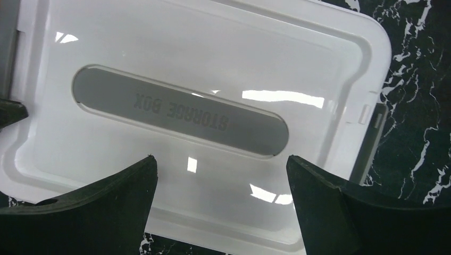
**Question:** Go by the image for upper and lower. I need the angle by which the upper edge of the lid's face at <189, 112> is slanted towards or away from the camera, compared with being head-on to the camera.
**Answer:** 3 degrees towards

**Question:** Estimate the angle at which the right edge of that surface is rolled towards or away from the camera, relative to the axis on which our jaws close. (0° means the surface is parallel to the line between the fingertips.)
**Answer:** 1 degree towards

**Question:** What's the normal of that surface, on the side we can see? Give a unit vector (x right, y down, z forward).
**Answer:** [0.00, 0.12, -0.99]

